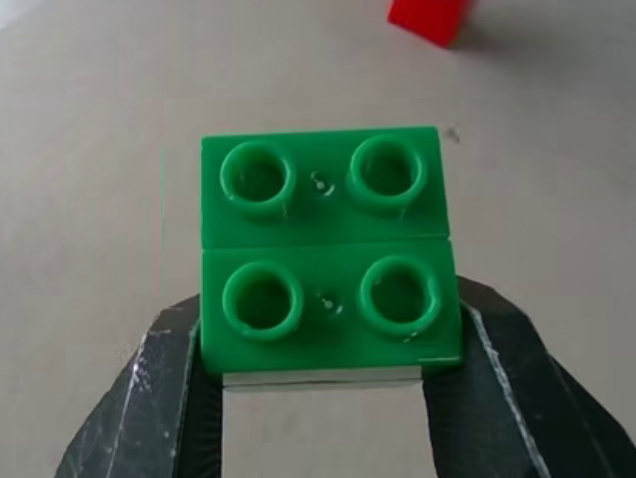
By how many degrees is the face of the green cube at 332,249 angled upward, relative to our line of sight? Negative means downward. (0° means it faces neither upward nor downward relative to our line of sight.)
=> 18
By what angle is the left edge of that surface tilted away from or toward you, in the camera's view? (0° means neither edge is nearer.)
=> 4° toward me
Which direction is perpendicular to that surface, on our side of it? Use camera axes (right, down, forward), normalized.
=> x=0.05, y=-0.33, z=-0.94
